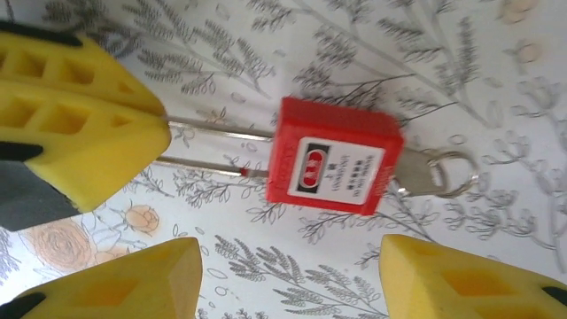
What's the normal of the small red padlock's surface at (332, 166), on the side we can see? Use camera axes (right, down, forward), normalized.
(-0.02, 0.51, -0.86)
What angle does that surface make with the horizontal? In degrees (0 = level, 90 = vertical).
12°
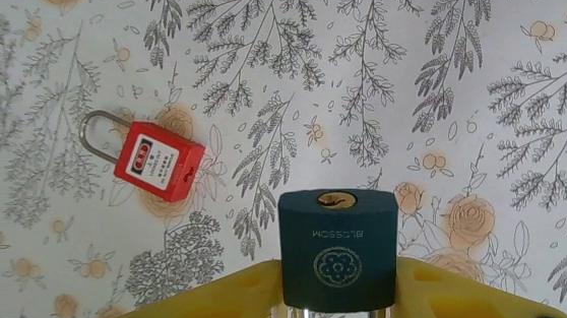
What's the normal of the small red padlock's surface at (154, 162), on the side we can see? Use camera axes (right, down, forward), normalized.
(-0.26, 0.04, -0.96)
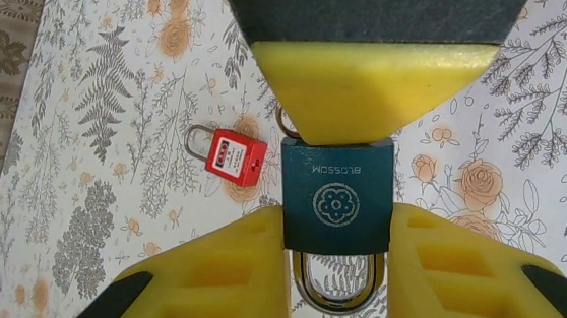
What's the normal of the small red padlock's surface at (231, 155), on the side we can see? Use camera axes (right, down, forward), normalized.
(-0.52, -0.01, -0.85)
